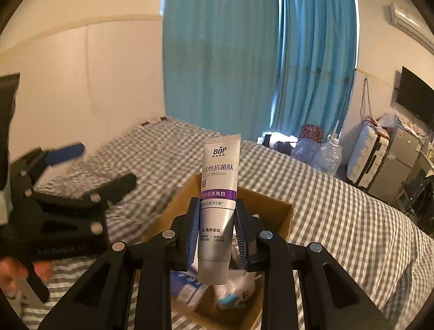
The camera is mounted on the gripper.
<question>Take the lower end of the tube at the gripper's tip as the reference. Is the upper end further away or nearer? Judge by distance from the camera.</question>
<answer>Further away.</answer>
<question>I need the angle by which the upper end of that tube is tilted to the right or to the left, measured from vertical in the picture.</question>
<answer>Right by 5 degrees.</answer>
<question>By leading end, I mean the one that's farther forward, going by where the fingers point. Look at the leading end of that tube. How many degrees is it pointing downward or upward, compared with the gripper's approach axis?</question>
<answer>Up by 52 degrees.</answer>
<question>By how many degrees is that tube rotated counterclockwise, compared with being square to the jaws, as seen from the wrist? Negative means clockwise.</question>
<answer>-6</answer>
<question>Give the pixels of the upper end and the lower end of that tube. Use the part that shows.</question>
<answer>(223, 132) and (211, 284)</answer>
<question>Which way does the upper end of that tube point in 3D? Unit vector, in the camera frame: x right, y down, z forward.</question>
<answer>x=0.08, y=-0.93, z=0.37</answer>
